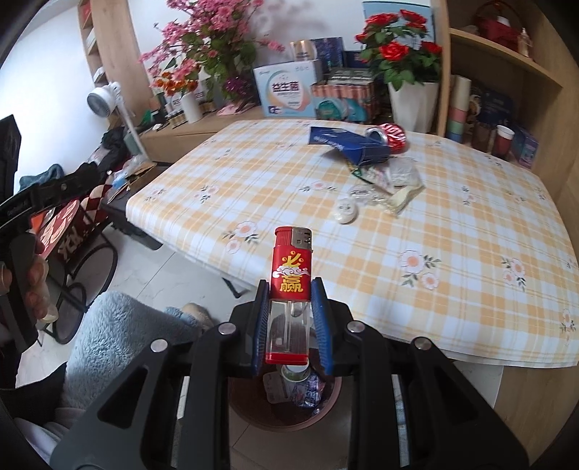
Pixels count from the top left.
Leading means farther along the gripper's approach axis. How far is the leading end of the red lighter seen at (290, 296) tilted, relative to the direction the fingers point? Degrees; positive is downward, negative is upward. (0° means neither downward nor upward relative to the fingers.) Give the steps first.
Ends: upper (295, 226); lower (284, 364)
Axis, lower to upper (right, down, forward): [0.08, -0.88, 0.47]
Fingers: [0.00, -0.27, 0.96]
Result: -46
